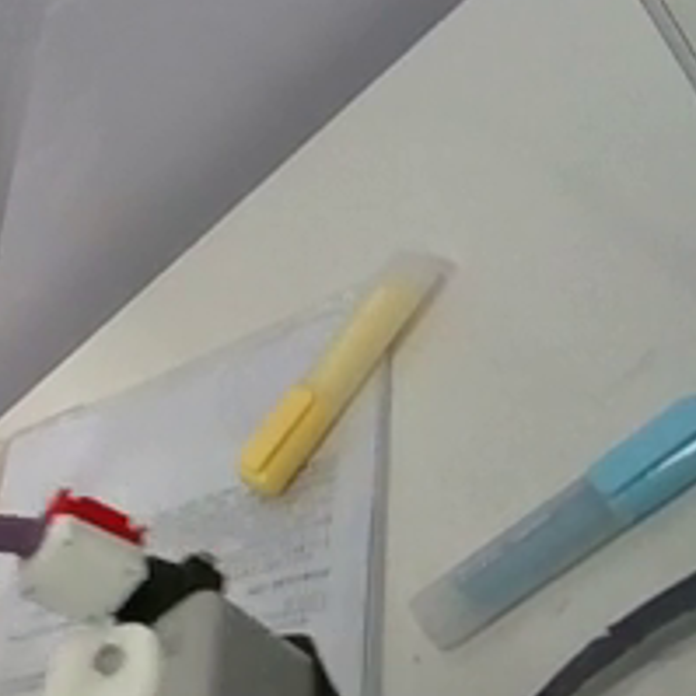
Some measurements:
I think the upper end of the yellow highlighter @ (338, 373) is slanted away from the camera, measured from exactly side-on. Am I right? yes
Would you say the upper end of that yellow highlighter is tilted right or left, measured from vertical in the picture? right
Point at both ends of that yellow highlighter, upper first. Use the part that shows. (433, 254) and (248, 486)
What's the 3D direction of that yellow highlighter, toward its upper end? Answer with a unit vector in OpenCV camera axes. [0.55, -0.72, 0.42]
